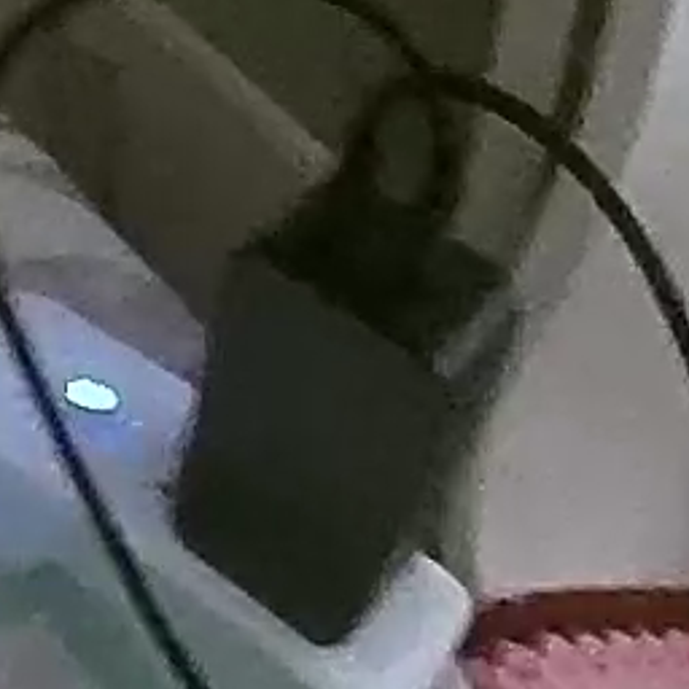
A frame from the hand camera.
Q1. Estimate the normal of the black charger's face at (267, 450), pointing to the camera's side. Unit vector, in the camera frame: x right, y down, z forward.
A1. (-0.44, 0.43, -0.79)

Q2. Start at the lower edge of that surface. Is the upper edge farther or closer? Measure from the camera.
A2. Closer

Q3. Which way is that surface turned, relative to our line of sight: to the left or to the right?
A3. Left

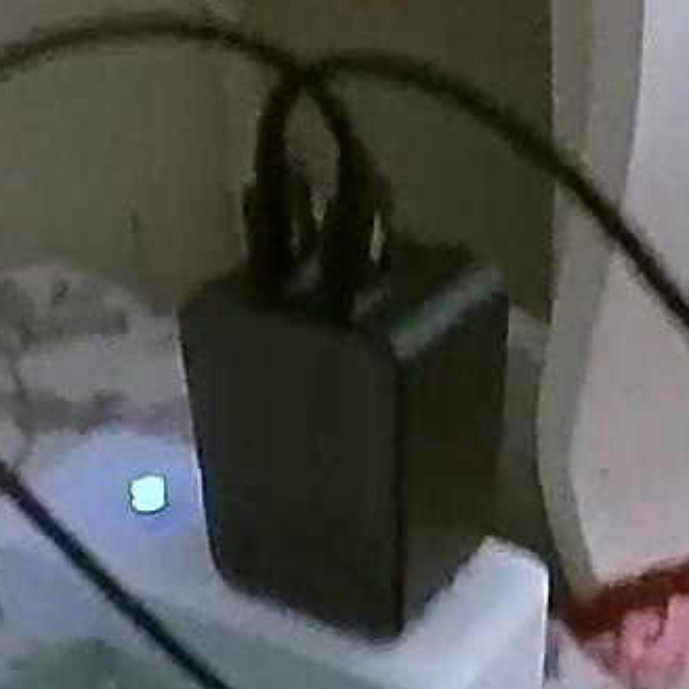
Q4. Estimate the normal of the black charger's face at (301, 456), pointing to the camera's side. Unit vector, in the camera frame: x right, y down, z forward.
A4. (-0.51, 0.43, -0.75)

